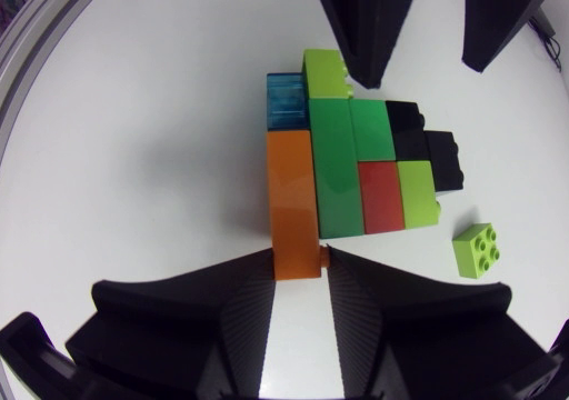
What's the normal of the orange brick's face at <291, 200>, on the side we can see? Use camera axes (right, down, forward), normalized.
x=-0.06, y=-0.13, z=-0.99
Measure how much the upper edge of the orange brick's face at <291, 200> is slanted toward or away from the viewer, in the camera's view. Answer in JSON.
{"direction": "away", "degrees": 7}
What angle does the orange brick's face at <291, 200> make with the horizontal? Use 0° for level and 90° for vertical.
12 degrees
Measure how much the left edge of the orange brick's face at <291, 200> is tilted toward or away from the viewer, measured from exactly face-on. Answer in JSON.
{"direction": "away", "degrees": 2}
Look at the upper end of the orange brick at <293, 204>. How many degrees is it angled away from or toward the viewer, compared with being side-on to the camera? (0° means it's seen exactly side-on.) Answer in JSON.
{"direction": "away", "degrees": 7}
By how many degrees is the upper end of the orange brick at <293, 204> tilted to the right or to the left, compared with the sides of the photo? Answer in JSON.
{"direction": "left", "degrees": 5}
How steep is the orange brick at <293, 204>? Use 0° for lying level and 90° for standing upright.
2 degrees
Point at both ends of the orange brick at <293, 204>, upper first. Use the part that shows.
<286, 130> and <300, 278>
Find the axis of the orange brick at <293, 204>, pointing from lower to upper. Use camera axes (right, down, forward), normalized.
x=-0.08, y=-0.99, z=0.13
